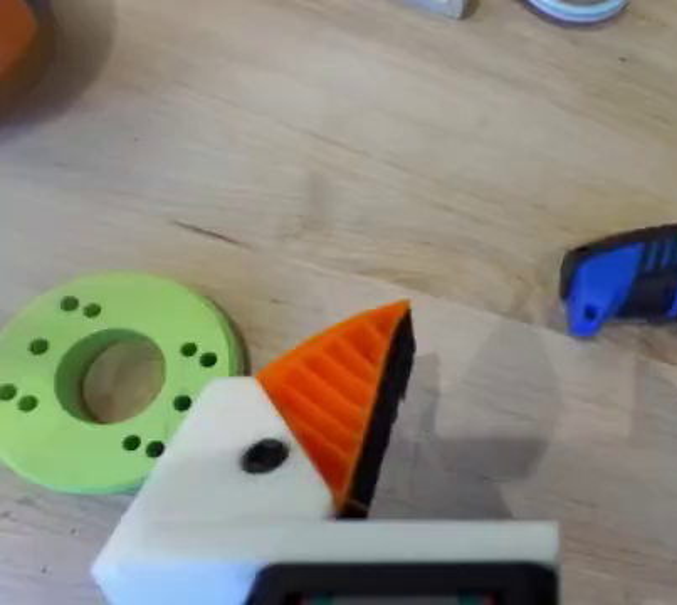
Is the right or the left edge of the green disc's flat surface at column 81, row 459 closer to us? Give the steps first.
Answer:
Normal (right, down, forward): (-0.07, -0.29, -0.96)
Result: The right edge.
